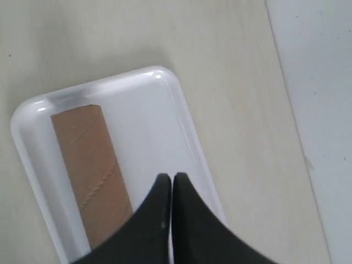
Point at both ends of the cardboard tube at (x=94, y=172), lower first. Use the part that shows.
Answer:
(x=116, y=238) and (x=74, y=108)
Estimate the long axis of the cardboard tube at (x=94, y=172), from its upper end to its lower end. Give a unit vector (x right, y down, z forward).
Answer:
(0.30, 0.95, 0.05)
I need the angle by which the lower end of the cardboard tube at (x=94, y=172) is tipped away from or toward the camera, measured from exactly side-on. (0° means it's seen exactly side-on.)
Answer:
6° away
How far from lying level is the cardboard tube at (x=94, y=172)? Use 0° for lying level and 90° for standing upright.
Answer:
2°
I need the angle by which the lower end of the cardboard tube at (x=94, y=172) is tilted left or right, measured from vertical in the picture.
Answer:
18° right
